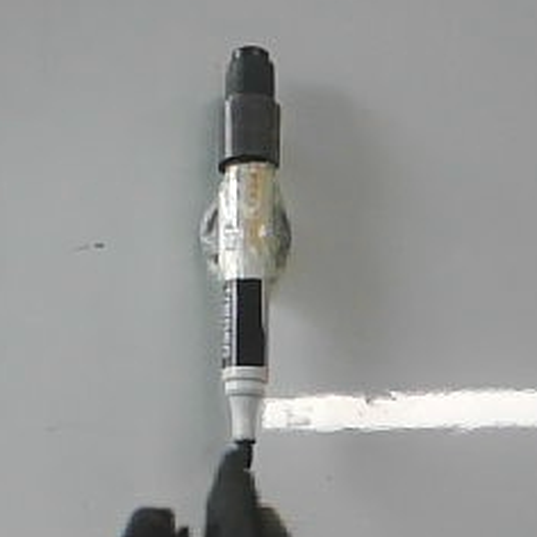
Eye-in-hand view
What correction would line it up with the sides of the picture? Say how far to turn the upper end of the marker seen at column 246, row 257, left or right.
turn it 1 deg left
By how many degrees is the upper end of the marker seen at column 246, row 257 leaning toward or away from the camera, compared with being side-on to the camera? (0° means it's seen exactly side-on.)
7 deg away from the camera
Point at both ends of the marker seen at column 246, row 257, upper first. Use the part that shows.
column 248, row 46 and column 244, row 463
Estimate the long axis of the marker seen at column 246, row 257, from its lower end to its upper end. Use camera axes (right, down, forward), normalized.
x=0.01, y=-0.99, z=0.11
